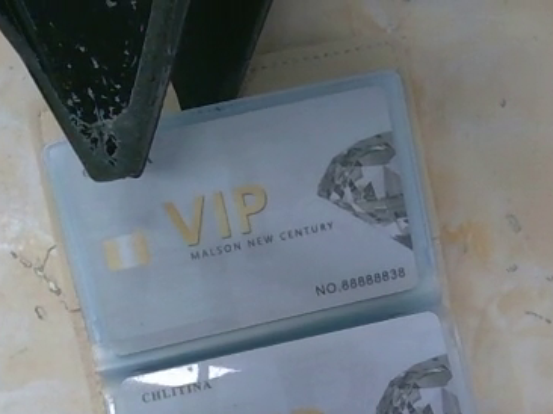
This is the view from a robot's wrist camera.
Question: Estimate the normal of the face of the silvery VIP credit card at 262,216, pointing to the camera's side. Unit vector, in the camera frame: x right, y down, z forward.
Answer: x=0.08, y=-0.16, z=-0.98

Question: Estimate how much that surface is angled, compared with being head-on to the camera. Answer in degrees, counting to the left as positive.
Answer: -4

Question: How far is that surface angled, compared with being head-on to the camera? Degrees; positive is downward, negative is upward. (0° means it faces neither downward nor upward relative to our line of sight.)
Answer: -8

